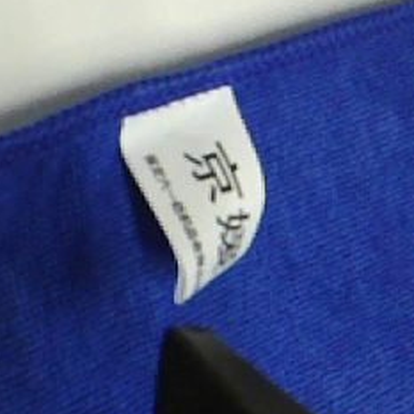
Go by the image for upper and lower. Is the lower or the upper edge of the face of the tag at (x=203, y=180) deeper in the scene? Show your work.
Normal (right, down, forward): x=0.60, y=-0.30, z=-0.74
Result: upper

